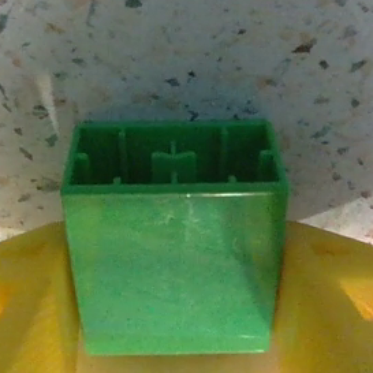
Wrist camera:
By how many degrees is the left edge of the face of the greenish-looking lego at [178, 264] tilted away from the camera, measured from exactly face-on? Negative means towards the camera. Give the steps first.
Normal (right, down, forward): (0.04, 0.62, -0.78)
Result: -3
